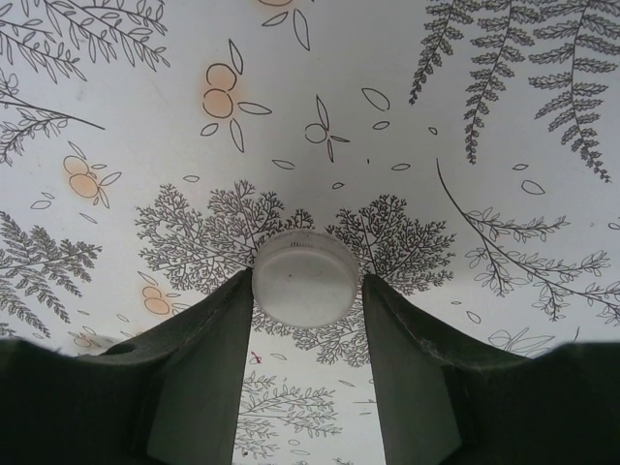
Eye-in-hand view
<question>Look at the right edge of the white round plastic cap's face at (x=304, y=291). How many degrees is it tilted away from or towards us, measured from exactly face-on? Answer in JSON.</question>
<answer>{"direction": "towards", "degrees": 6}</answer>
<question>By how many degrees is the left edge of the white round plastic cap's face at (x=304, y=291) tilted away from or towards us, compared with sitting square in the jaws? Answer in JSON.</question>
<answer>{"direction": "away", "degrees": 4}</answer>
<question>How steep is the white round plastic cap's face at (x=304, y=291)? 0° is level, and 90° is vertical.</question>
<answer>6°</answer>
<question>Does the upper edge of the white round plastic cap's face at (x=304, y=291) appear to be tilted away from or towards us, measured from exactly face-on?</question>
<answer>Towards</answer>
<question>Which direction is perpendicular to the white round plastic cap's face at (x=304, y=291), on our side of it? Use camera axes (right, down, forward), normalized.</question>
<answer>[-0.07, 0.45, -0.89]</answer>
